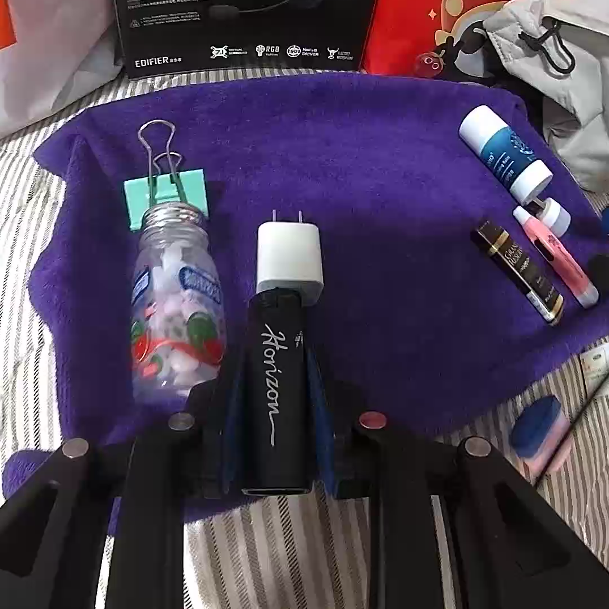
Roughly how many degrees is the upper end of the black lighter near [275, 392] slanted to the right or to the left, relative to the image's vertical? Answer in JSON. {"direction": "left", "degrees": 3}
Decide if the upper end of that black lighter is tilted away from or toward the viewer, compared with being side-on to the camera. Away.
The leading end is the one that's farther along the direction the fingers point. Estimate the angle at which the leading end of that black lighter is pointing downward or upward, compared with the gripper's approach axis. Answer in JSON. {"direction": "up", "degrees": 38}
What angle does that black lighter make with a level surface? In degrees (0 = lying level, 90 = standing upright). 8°.
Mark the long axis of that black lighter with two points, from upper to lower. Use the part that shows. [270, 288] and [281, 494]
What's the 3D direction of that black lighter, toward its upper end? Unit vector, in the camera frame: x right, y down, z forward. x=-0.10, y=-0.86, z=0.50
